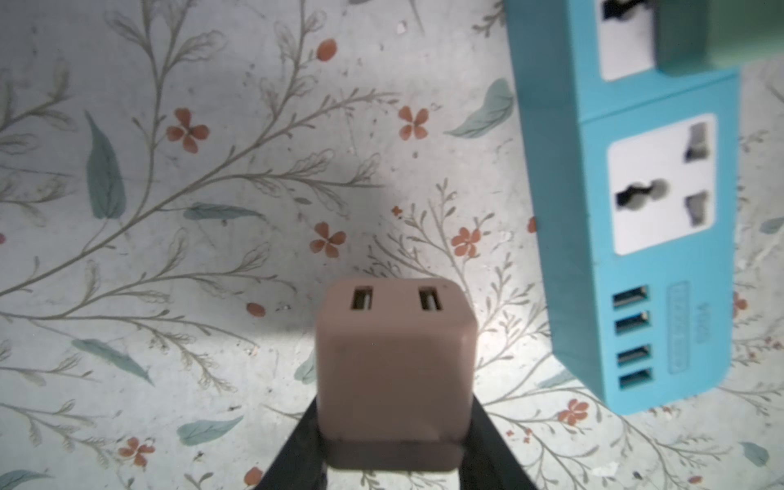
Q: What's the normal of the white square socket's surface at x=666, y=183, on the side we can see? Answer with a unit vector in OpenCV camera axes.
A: [0.06, 0.24, -0.97]
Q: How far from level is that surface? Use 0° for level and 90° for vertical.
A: 0°
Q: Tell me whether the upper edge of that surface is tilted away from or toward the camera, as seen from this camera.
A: toward
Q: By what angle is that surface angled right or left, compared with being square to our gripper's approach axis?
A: right by 3°
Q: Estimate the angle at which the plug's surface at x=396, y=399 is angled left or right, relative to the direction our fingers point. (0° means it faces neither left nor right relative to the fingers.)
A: left by 2°
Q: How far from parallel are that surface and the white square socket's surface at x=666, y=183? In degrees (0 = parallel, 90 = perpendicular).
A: 5°
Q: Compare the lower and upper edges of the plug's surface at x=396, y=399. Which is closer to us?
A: upper
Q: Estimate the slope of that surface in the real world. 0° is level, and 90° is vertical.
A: 5°
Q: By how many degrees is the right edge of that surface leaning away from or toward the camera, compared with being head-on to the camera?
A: 0°
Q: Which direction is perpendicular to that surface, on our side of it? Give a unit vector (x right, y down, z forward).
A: [-0.02, 0.25, -0.97]
